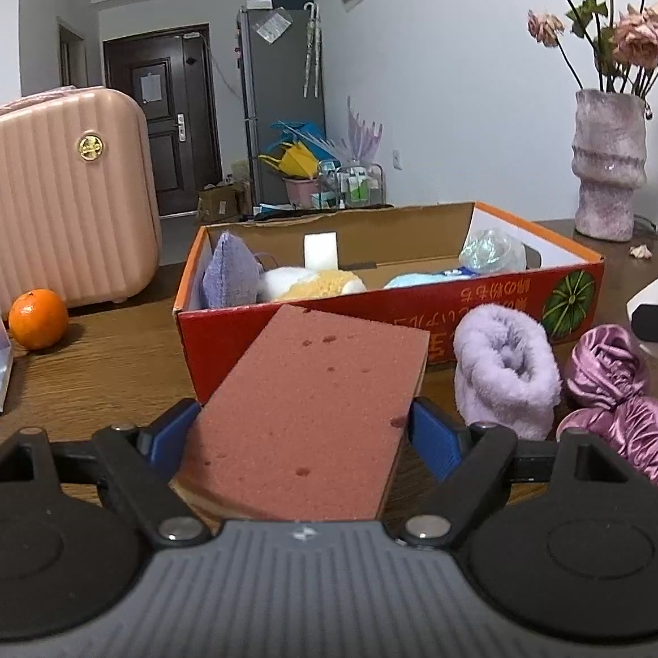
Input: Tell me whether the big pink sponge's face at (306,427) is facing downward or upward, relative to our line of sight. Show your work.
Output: Normal (right, down, forward): [-0.02, -0.79, -0.61]
Result: up
